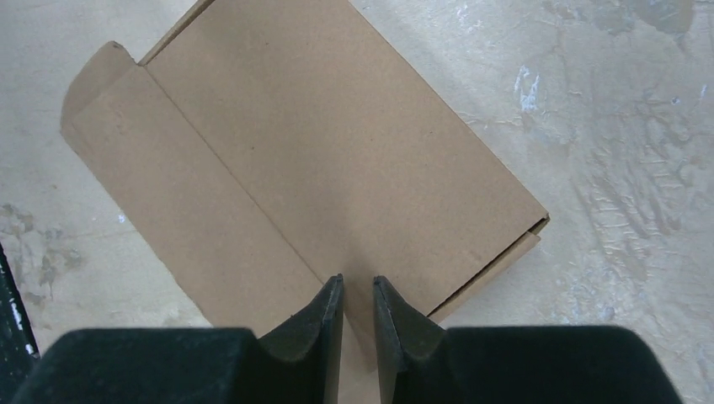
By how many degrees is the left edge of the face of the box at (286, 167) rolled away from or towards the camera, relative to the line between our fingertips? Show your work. Normal (right, down, forward): (-0.14, -0.02, -0.99)
Line between the fingertips: (1.00, 0.00, -0.01)
Result: 7 deg away
